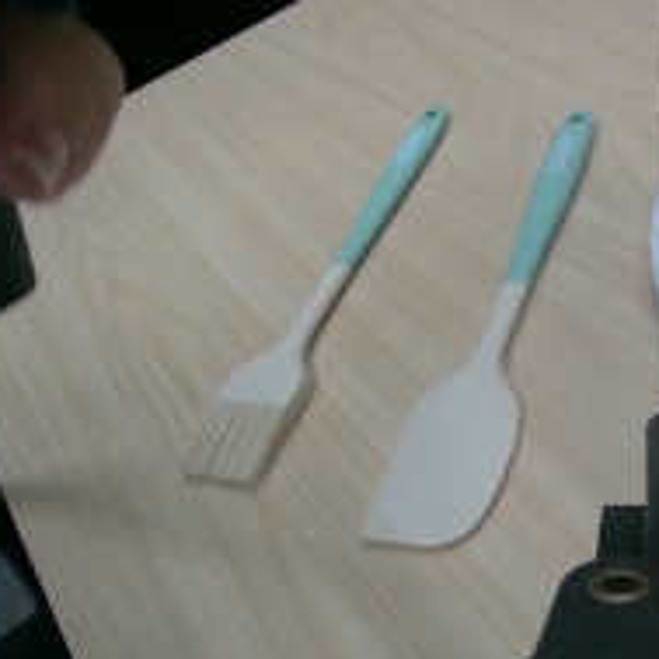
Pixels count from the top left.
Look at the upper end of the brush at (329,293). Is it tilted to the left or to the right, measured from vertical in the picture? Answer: right
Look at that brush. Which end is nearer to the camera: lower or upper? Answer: lower
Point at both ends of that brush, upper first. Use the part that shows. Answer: (442,108) and (212,487)
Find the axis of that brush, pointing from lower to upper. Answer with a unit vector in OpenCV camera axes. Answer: [0.43, -0.77, 0.48]
